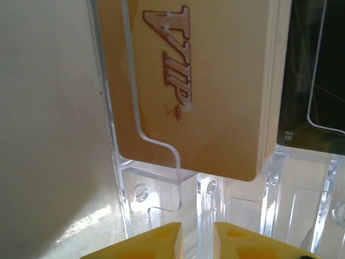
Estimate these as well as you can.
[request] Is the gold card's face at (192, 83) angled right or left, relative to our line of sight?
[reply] Left
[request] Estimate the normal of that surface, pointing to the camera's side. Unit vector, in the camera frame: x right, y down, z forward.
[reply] x=-0.47, y=0.25, z=-0.85
